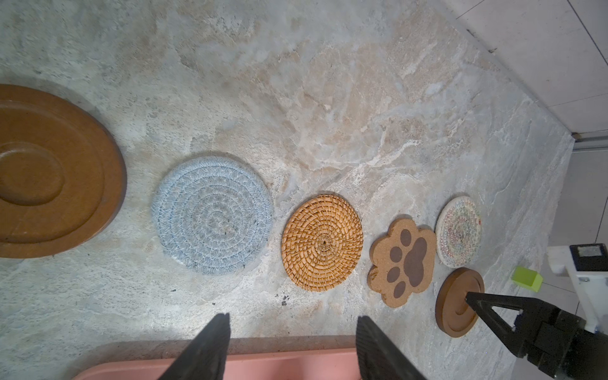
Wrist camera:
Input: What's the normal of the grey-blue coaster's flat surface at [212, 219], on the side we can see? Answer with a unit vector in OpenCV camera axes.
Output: (0.40, 0.07, -0.91)
